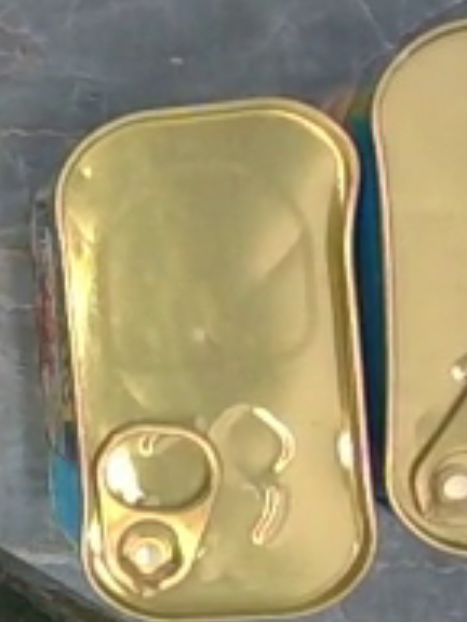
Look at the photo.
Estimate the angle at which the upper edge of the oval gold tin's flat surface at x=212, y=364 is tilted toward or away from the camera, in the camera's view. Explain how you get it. Normal (right, down, forward): x=0.29, y=0.01, z=-0.96
Result: 3 deg toward
